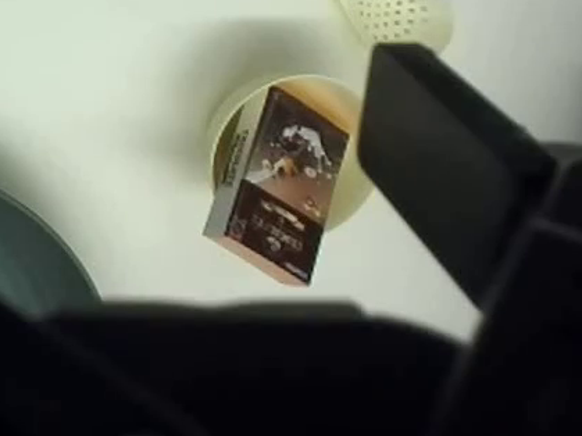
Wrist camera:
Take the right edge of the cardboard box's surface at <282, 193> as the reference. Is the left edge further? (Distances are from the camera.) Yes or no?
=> No.
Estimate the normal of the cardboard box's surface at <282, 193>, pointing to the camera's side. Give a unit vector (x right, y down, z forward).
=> (0.59, -0.08, -0.80)
